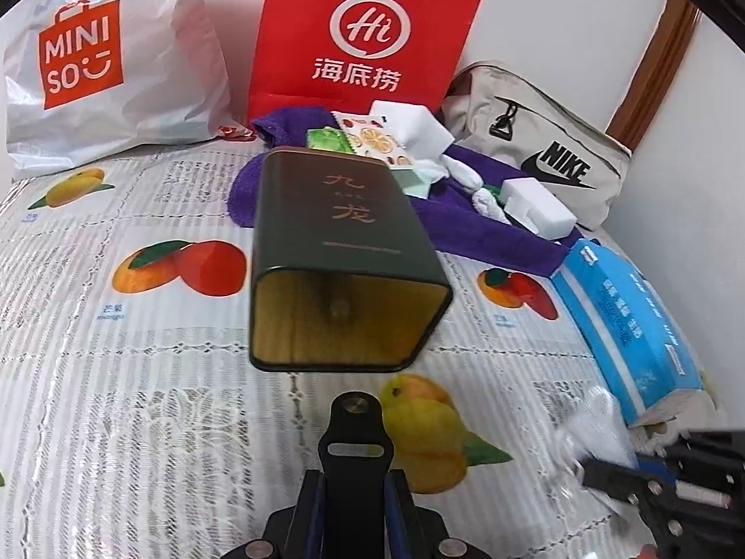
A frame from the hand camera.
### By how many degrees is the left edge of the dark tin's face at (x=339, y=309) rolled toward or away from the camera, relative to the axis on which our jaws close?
9 deg toward the camera.

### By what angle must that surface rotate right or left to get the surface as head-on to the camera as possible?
Turn it 11 deg left.

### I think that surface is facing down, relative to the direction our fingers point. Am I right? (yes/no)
Yes.

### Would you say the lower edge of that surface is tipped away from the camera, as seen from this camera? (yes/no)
Yes.

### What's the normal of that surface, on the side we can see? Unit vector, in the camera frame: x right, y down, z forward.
[0.19, 0.66, -0.73]

